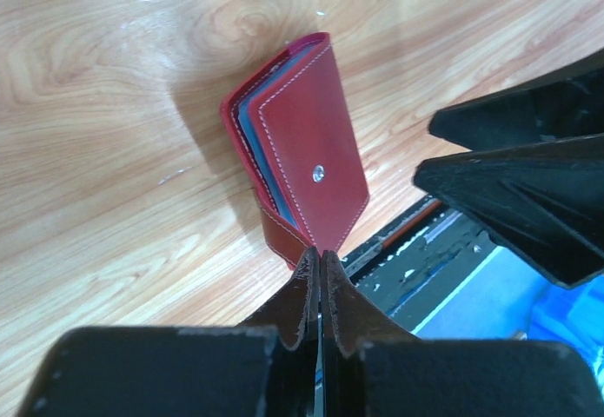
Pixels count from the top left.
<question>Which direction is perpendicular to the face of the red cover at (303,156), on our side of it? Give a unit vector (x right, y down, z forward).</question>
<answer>(0.75, 0.20, -0.62)</answer>
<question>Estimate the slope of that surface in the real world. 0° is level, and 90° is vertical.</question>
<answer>15°</answer>
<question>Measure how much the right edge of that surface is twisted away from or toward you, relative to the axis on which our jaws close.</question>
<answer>away by 52°</answer>
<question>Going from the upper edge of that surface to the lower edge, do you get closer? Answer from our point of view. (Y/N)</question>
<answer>N</answer>
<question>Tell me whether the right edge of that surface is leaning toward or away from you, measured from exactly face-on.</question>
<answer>away</answer>
